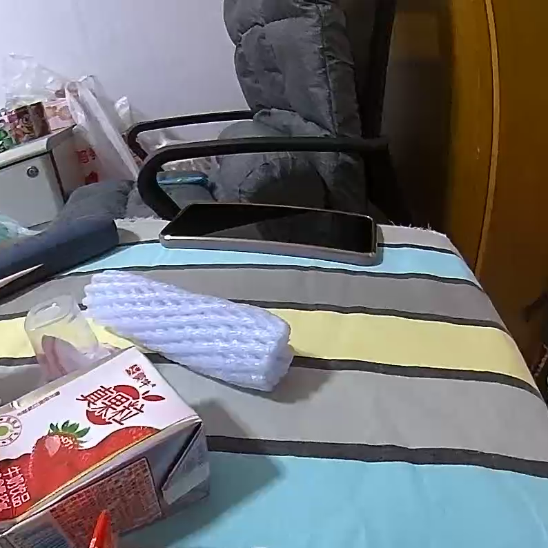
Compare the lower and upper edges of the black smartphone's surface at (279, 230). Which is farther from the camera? Upper.
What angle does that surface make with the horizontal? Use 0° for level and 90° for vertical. 3°.
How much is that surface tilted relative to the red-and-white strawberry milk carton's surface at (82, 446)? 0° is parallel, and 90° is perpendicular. 4°.
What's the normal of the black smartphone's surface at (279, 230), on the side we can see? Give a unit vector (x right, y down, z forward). (-0.02, -0.87, -0.50)
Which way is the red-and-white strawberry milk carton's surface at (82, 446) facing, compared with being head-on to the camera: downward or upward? Up.
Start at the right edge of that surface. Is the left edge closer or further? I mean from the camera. Further.
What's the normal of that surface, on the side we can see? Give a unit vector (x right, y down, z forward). (-0.07, -0.88, -0.46)
